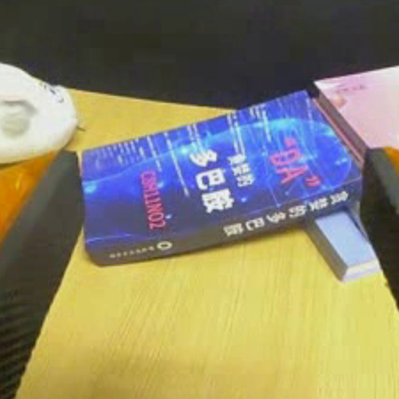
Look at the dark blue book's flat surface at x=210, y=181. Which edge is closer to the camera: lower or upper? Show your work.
Normal (right, down, forward): [-0.27, -0.61, -0.74]
Result: Lower
